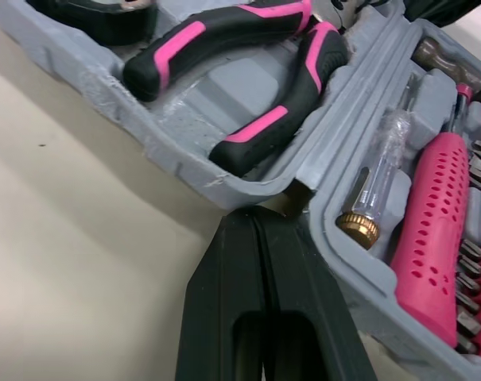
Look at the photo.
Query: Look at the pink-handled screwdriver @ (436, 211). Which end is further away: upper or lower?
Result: the upper end
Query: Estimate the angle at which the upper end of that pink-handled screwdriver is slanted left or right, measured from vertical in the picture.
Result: right by 10°
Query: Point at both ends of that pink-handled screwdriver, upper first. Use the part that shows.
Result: (459, 85) and (413, 334)
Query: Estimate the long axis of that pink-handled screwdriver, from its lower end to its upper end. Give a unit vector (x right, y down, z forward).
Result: x=0.49, y=-0.63, z=0.60
